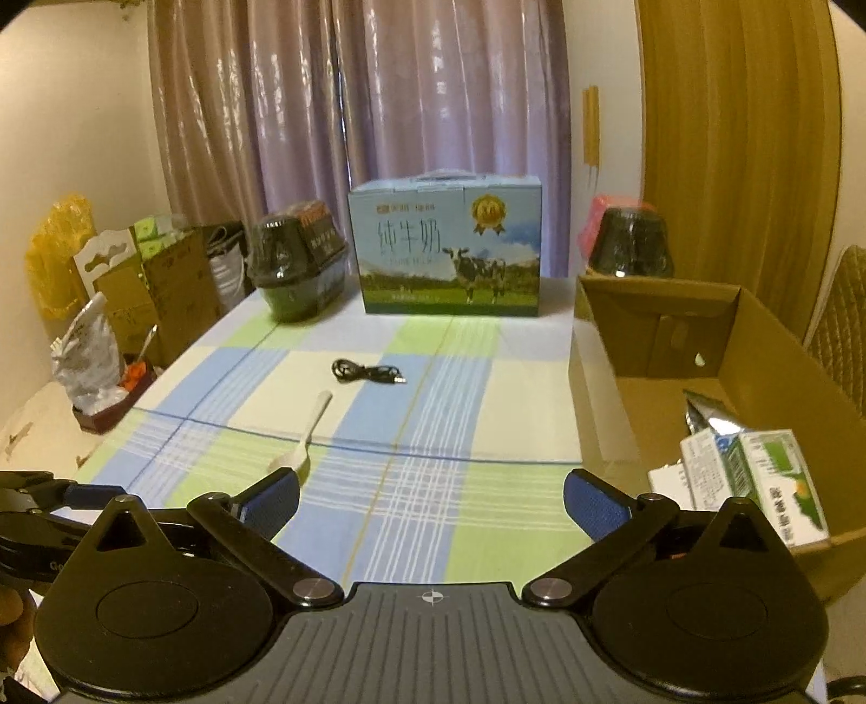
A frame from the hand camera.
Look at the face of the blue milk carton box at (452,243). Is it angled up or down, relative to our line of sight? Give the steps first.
Normal (right, down, forward): (-0.19, 0.53, -0.83)
Result: down
